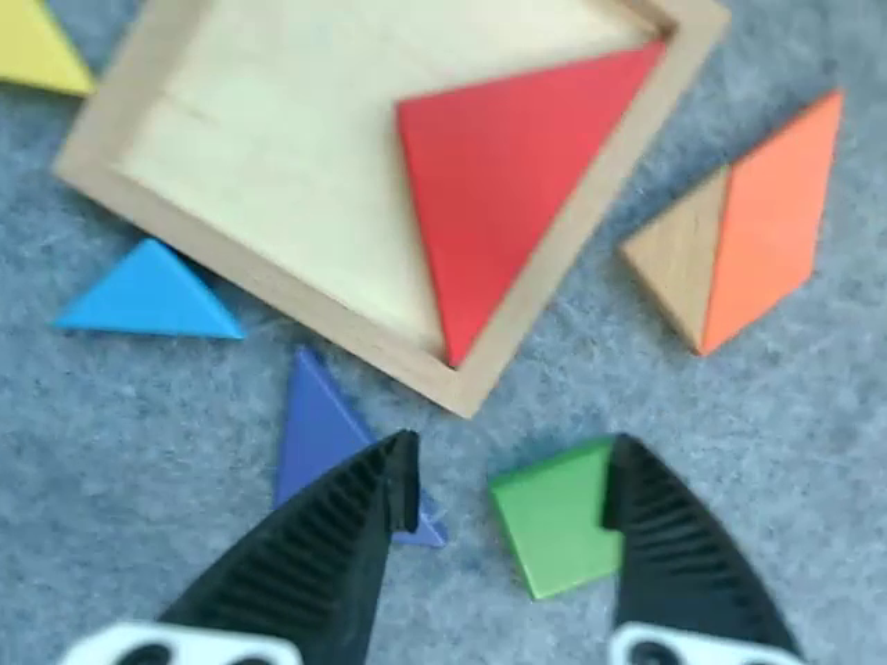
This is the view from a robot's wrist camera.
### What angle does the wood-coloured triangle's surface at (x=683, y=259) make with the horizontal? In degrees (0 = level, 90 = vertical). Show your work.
Normal (right, down, forward): [-0.03, 0.09, -1.00]
Up: [0.01, 0.12, -0.99]
Result: 3°

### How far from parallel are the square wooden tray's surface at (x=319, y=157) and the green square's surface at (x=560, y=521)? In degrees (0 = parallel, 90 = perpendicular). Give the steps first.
Normal (right, down, forward): [0.00, 0.08, -1.00]
Other normal: [0.02, 0.11, -0.99]
Result: 2°

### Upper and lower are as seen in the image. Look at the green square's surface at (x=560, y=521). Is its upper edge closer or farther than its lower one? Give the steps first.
Normal (right, down, forward): [0.02, 0.11, -0.99]
Result: closer

